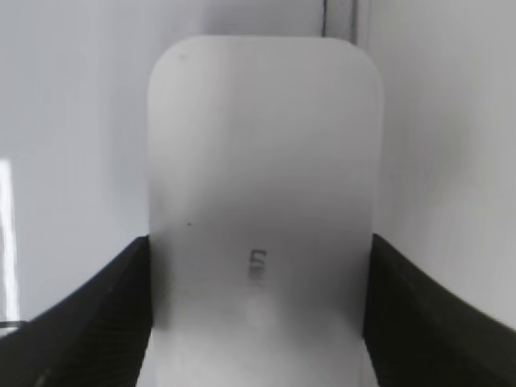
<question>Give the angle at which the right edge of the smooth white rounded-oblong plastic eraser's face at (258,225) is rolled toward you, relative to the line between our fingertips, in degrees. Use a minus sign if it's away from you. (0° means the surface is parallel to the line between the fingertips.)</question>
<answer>2</answer>
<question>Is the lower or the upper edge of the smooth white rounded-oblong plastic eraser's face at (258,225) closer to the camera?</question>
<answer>Upper</answer>
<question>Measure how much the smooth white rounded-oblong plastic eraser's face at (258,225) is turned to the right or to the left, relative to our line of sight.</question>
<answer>Left by 1°</answer>
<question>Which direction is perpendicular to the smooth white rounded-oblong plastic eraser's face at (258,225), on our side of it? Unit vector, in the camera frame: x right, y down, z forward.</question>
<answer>(-0.02, 0.17, -0.99)</answer>
